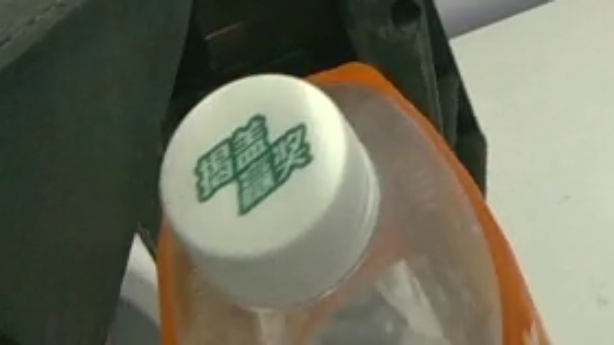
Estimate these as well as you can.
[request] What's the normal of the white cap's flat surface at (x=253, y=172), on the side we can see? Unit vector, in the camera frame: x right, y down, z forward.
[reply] (-0.24, -0.31, -0.92)
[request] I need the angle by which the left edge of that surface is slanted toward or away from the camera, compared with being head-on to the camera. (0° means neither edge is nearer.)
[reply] away from the camera by 17°
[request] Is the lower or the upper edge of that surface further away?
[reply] the upper edge
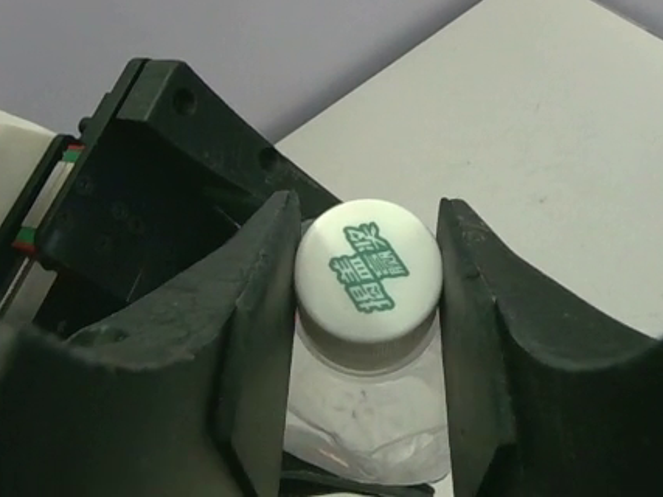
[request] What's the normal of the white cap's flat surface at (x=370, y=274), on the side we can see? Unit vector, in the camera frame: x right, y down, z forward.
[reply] (-0.08, -0.36, -0.93)
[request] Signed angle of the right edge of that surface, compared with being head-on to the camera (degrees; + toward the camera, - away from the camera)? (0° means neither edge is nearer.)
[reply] 2
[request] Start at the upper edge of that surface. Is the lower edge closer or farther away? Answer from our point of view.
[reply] closer
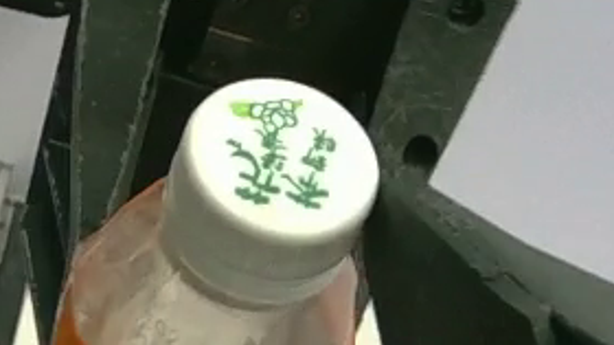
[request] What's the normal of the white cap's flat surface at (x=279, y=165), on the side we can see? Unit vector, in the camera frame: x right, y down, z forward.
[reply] (0.26, -0.53, -0.81)
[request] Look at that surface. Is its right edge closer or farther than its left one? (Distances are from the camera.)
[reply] farther
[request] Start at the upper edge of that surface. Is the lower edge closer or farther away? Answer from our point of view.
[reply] closer
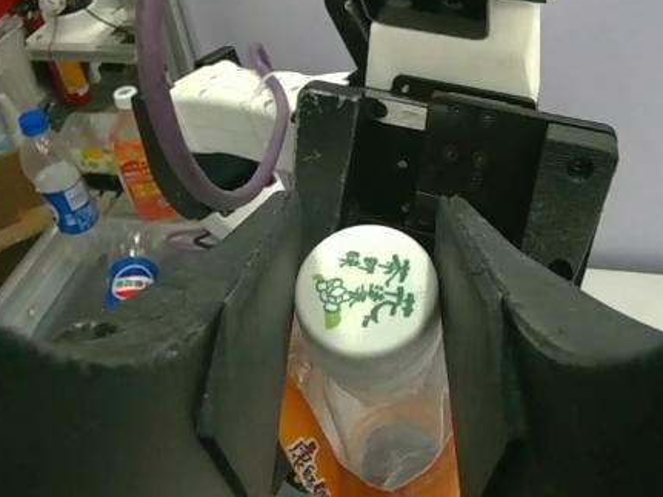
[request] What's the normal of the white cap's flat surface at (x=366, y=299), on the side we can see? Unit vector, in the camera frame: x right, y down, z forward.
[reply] (-0.18, -0.37, -0.91)
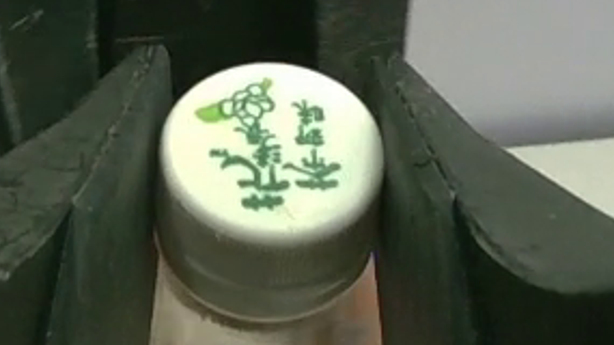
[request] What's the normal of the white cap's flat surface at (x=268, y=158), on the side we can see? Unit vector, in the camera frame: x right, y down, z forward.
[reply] (0.08, -0.51, -0.86)
